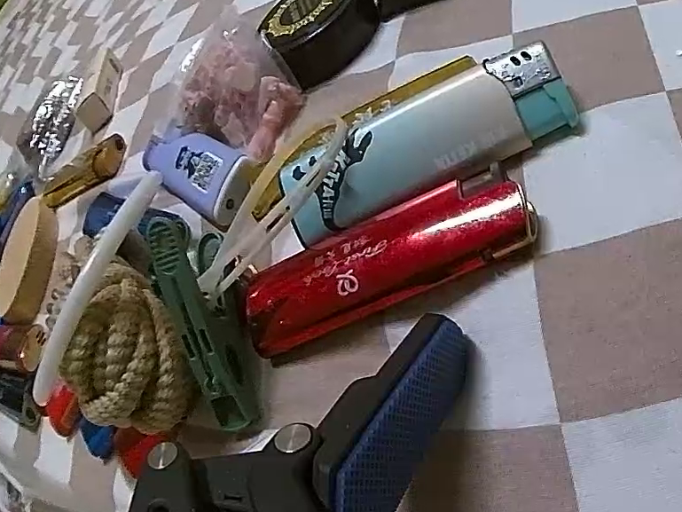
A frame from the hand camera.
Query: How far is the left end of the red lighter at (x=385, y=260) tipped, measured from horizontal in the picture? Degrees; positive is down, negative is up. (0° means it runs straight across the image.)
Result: 23
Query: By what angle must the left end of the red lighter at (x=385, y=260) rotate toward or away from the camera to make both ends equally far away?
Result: turn it toward the camera by 24°
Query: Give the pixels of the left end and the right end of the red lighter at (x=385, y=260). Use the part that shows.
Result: (x=244, y=322) and (x=529, y=199)
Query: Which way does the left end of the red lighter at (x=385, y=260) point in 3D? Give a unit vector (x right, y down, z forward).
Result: [-0.83, 0.36, 0.43]
